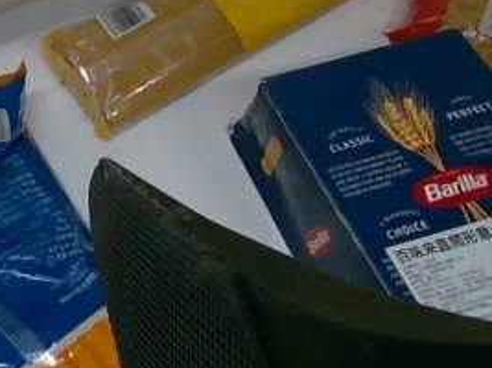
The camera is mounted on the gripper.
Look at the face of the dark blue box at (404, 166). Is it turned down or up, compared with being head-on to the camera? Up
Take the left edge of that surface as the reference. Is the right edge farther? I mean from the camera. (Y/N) Y
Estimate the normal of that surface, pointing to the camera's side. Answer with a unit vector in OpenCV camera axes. (0.30, -0.41, -0.86)
